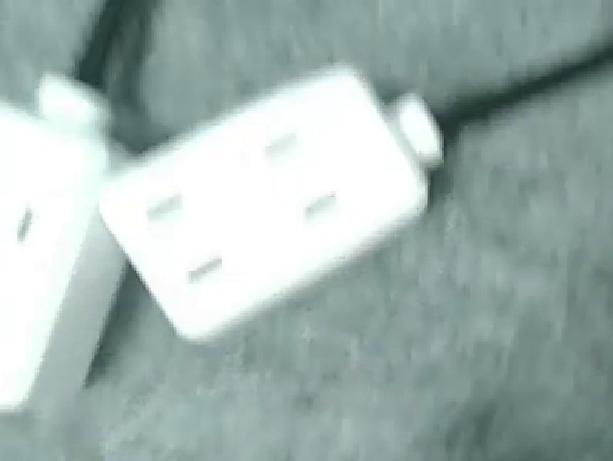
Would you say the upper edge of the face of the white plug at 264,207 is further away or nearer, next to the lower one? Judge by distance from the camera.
Further away

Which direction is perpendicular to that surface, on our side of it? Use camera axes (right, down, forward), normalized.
x=-0.10, y=-0.18, z=-0.98

